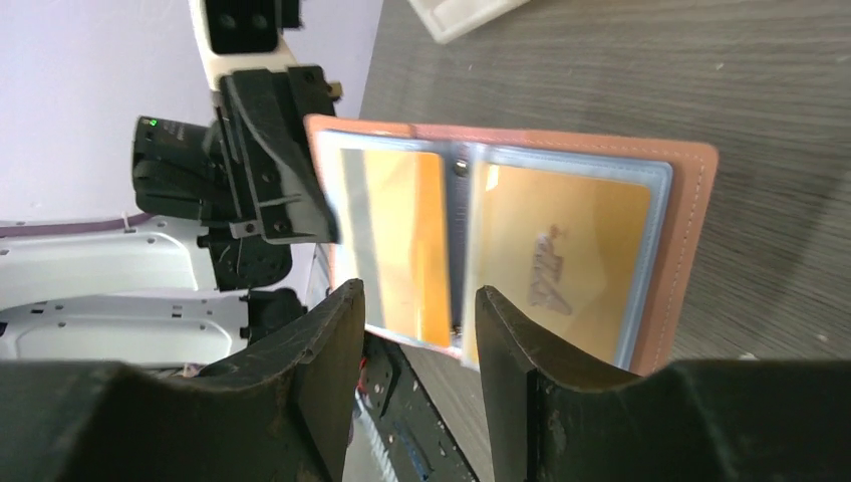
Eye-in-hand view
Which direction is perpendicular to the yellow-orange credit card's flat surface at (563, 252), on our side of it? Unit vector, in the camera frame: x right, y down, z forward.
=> (-0.54, 0.28, -0.79)
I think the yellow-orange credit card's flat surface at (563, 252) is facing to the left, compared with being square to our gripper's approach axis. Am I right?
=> yep
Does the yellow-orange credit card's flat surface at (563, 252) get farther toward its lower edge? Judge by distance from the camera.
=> yep
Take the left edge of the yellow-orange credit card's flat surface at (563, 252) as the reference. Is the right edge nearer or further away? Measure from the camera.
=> nearer
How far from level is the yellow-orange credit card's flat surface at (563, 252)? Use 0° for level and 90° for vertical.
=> 34°
